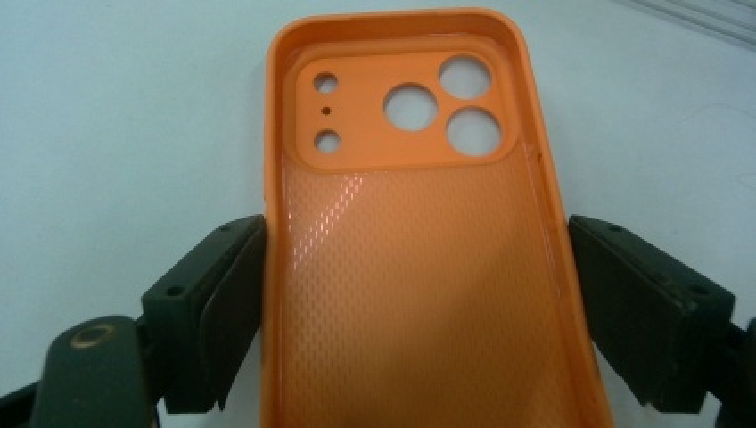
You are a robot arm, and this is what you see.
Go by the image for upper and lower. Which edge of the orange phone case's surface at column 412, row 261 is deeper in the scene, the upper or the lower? upper
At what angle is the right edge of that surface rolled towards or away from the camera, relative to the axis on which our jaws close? 0 degrees
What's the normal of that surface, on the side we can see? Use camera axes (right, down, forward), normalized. [0.00, -0.32, -0.95]
